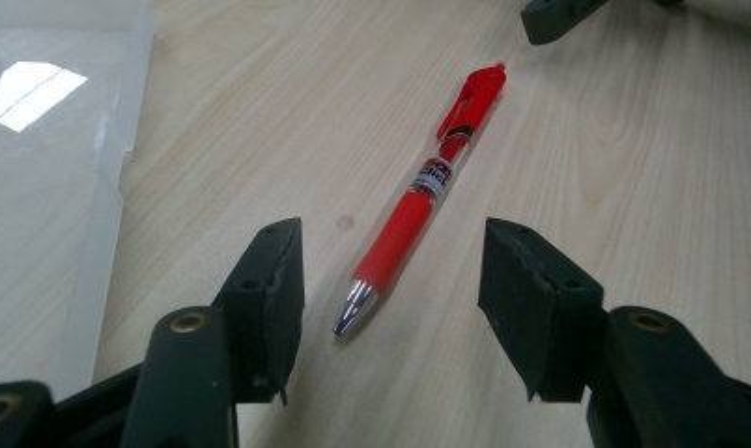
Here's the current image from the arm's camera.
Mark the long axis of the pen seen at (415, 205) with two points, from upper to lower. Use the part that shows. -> (497, 62) and (340, 336)
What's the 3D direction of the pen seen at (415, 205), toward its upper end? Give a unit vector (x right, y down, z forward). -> (0.45, -0.72, 0.53)
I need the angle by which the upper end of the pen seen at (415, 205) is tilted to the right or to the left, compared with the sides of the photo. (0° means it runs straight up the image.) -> To the right by 30 deg.
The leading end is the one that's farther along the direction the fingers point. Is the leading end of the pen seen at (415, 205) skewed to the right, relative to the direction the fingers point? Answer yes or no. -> Yes.
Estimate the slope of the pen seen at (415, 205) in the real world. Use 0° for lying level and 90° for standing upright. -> 1 deg.
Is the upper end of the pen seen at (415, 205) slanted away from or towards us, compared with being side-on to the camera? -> Away from us.
